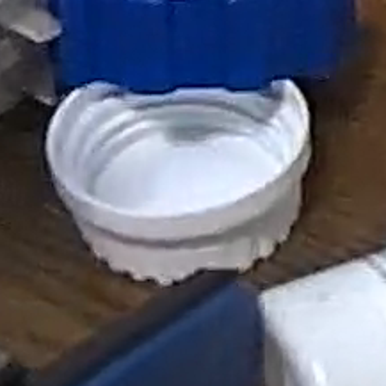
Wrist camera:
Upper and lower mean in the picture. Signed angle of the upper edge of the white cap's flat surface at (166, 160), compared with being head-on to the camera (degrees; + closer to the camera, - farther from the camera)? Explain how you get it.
Normal (right, down, forward): (-0.19, -0.63, -0.75)
Result: -41
